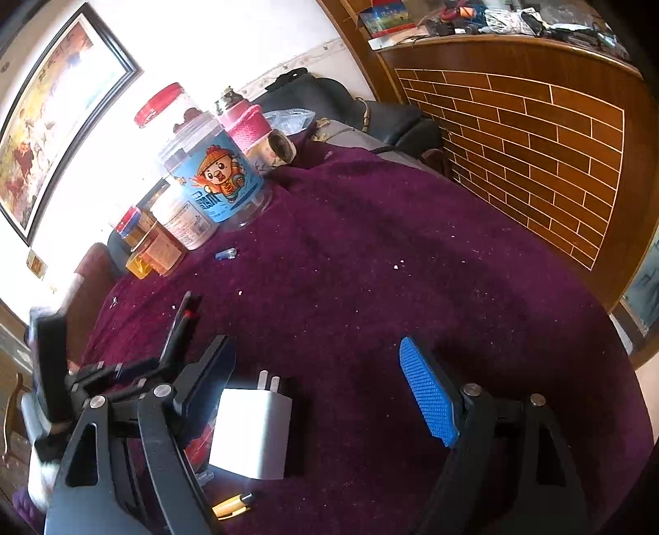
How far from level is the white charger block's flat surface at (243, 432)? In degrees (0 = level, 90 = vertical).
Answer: 2 deg
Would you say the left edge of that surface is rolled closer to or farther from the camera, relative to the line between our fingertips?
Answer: farther
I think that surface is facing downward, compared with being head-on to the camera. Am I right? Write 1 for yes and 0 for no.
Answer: 0
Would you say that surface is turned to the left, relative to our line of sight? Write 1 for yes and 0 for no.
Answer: 1
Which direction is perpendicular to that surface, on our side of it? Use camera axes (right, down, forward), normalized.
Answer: (-0.44, -0.60, -0.67)
